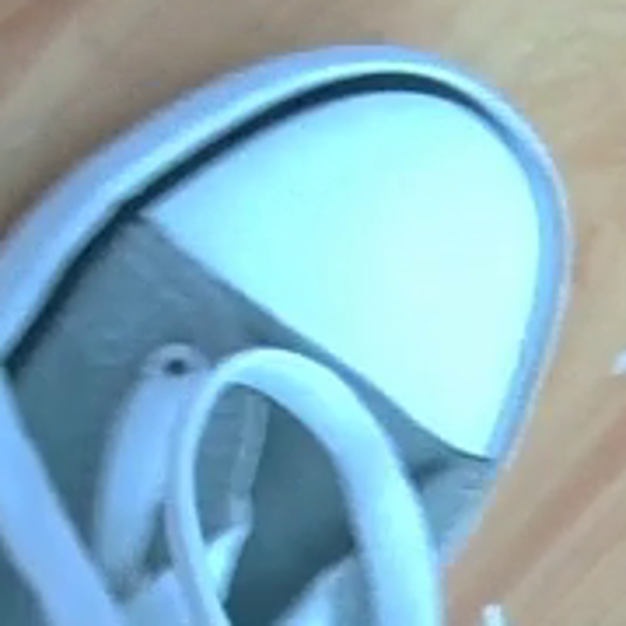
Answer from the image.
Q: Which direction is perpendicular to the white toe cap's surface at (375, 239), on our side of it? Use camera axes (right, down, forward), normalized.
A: [0.41, -0.09, -0.91]
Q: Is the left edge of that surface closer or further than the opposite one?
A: closer
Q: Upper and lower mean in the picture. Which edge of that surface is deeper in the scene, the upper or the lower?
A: the upper edge
